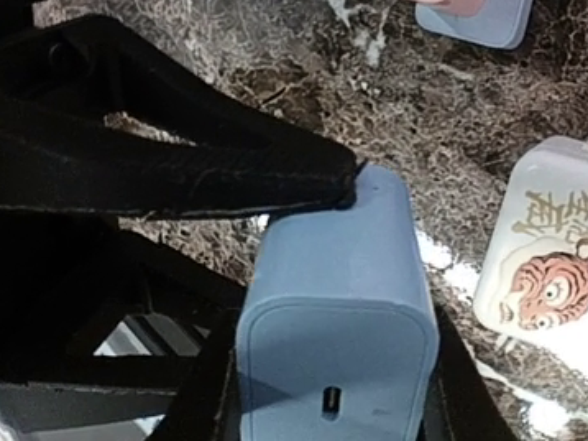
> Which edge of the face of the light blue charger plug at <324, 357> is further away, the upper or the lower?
Lower.
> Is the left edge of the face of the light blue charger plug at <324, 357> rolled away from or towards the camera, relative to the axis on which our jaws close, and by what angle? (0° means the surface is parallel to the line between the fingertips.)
0 degrees.
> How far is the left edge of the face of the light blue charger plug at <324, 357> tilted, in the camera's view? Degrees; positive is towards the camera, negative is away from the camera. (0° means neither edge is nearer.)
-1
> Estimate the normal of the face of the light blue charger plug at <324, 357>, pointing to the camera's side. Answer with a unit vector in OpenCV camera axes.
(-0.07, 0.47, -0.88)
